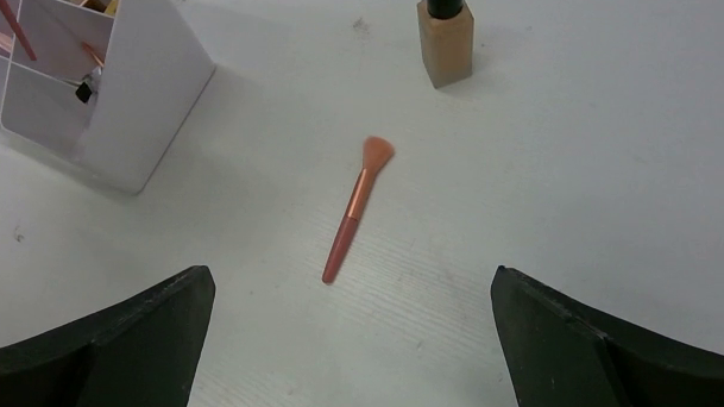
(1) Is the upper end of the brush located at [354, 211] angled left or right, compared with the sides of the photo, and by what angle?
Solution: 21° right
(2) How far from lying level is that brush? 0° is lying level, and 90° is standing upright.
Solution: 0°
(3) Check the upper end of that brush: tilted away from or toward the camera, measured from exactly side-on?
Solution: Away from the camera
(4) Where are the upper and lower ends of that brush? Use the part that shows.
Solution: [382, 138] and [325, 283]
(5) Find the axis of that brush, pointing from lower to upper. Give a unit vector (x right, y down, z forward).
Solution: x=0.35, y=-0.90, z=0.27
